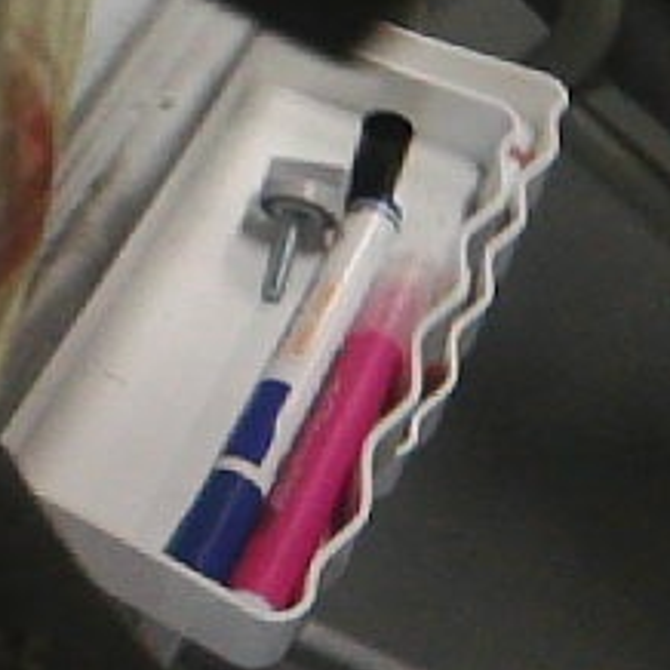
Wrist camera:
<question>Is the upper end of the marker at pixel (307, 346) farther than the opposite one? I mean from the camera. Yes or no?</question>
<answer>yes</answer>
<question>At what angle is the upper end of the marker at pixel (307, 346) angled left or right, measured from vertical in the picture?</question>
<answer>right by 26 degrees</answer>
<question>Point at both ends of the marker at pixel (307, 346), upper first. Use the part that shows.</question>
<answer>(417, 121) and (199, 571)</answer>
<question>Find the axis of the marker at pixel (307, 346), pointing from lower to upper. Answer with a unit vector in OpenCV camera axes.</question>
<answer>[0.34, -0.72, 0.60]</answer>
